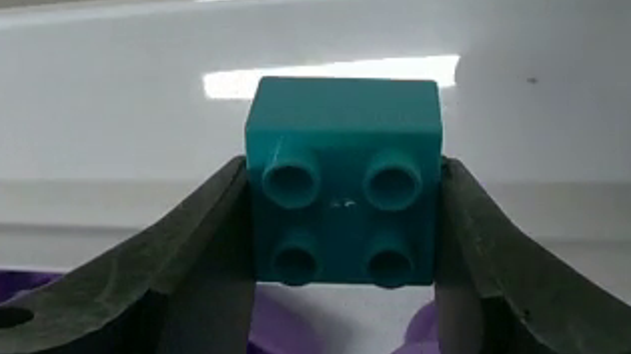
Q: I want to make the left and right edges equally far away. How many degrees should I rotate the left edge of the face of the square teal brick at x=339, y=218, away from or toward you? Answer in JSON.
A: {"turn": "toward", "degrees": 6}
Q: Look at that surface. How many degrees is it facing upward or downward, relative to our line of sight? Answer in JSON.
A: {"direction": "down", "degrees": 33}
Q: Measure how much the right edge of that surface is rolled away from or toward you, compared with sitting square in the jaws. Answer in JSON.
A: {"direction": "toward", "degrees": 2}
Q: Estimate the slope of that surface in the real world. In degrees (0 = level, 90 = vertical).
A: 22°
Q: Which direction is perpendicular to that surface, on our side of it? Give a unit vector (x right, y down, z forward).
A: [-0.11, 0.49, -0.86]
